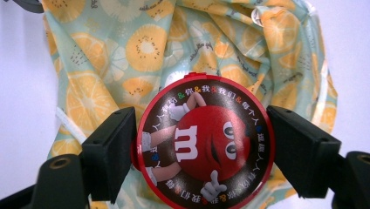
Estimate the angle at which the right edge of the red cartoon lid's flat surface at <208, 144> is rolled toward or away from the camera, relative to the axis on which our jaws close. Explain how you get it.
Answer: Normal (right, down, forward): (0.05, -0.05, -1.00)
Line between the fingertips: (1.00, 0.01, 0.01)
Result: away from the camera by 2°
